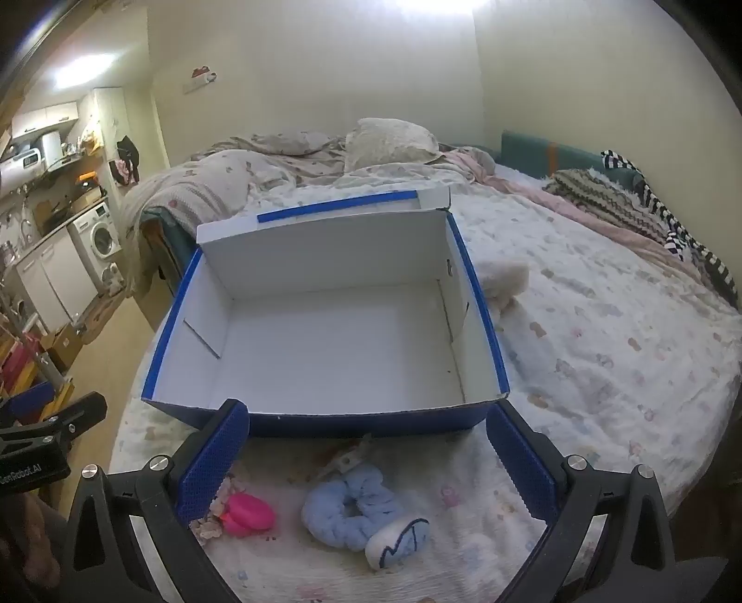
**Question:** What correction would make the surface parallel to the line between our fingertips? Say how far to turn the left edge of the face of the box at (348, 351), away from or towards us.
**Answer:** Turn it towards us by 6°.

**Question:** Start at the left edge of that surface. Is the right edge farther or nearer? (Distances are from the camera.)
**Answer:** Nearer.

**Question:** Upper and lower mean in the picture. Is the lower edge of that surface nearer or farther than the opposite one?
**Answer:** Nearer.

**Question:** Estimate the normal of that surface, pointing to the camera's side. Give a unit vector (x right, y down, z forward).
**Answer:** (-0.10, -0.63, -0.77)

